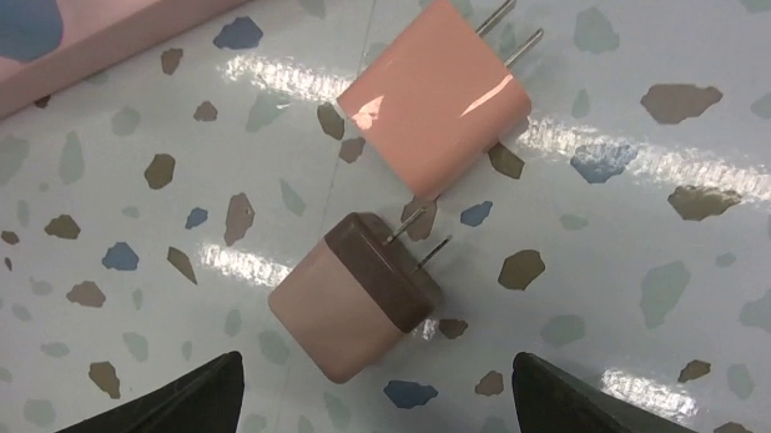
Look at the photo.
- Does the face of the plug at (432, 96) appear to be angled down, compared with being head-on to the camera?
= no
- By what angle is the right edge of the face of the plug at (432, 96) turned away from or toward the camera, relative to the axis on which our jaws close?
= 18 deg toward
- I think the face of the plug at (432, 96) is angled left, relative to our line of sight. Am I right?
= yes
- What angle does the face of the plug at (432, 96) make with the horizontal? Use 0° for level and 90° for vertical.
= 5 deg
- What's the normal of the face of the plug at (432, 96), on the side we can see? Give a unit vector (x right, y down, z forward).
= (-0.30, -0.07, -0.95)
